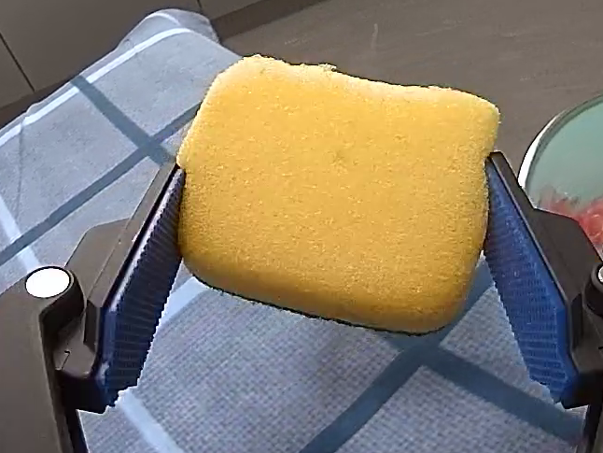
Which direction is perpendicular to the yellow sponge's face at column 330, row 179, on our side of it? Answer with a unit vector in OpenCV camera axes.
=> x=-0.10, y=-0.35, z=-0.93
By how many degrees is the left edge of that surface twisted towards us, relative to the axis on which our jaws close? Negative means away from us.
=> -4
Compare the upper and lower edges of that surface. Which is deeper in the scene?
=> upper
